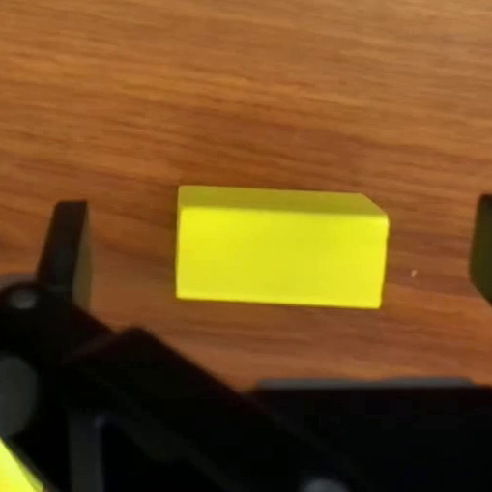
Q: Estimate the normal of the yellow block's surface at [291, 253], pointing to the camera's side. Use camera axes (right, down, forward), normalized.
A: (0.06, 0.36, -0.93)
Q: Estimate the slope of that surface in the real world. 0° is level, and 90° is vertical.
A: 3 degrees
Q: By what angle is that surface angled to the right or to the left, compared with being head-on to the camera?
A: 7 degrees right
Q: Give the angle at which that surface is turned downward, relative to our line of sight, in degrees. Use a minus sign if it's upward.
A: 22
